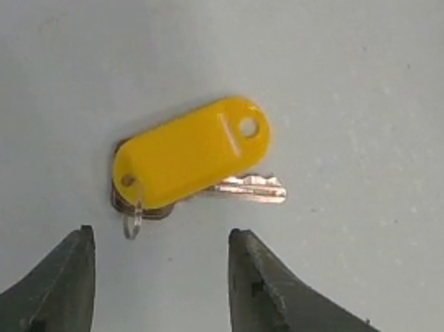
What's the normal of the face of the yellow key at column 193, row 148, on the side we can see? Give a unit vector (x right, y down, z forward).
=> [0.15, -0.16, -0.97]
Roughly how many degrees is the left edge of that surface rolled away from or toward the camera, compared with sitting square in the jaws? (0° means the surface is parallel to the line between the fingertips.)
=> Toward by 4 deg
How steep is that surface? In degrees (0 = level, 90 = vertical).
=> 12 deg
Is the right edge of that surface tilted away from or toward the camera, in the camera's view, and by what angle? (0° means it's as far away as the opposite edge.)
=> Away by 6 deg
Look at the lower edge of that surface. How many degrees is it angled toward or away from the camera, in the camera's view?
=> Toward by 11 deg
